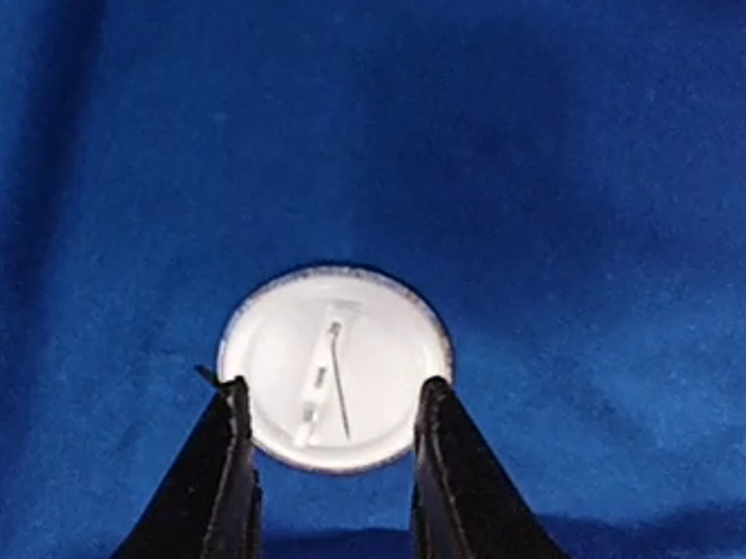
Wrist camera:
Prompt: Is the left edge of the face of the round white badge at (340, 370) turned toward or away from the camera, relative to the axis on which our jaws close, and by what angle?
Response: Away from the camera by 3°

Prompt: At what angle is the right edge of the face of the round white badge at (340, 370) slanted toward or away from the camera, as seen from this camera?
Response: Toward the camera by 3°

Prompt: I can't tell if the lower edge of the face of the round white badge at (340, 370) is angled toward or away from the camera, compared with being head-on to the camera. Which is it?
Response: Away from the camera

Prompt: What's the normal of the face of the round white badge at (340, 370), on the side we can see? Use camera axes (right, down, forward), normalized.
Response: (0.00, 0.31, -0.95)

